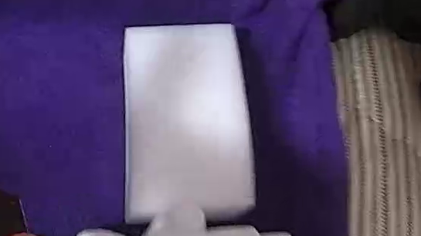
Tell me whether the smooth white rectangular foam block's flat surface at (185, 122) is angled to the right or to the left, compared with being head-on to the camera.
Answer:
right
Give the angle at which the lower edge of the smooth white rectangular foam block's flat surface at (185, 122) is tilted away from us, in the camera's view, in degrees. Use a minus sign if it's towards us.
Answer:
-21
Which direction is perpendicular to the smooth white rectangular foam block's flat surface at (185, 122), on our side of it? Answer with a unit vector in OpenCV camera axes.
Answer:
x=0.18, y=-0.36, z=-0.92
